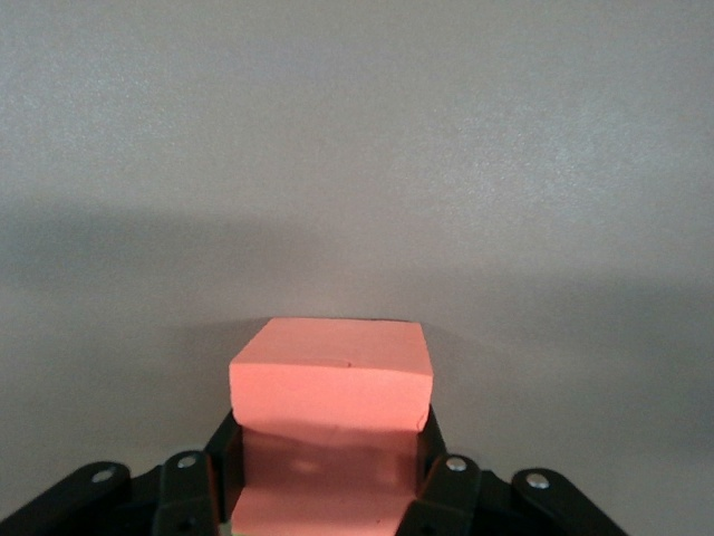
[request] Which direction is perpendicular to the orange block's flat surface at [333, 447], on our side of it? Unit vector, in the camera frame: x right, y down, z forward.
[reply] [0.00, 0.23, -0.97]
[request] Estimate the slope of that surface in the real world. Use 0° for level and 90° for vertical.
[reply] 5°
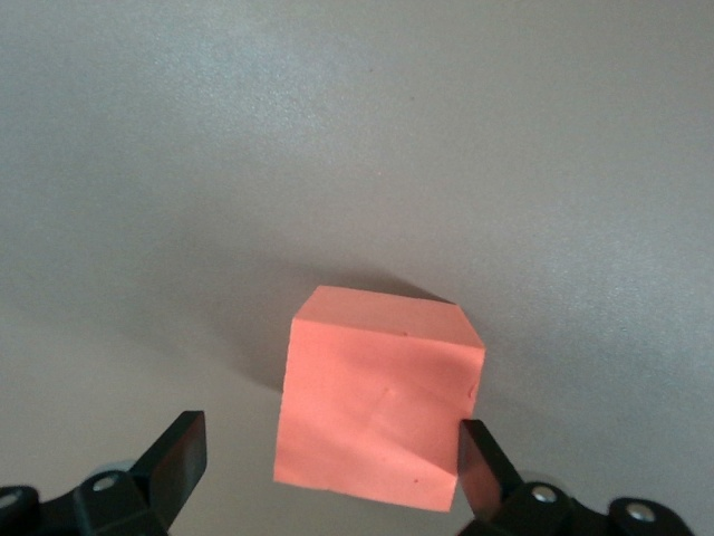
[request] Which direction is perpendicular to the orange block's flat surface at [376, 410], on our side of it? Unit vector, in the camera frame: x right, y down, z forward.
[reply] [-0.06, 0.13, -0.99]
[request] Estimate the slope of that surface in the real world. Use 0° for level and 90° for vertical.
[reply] 2°
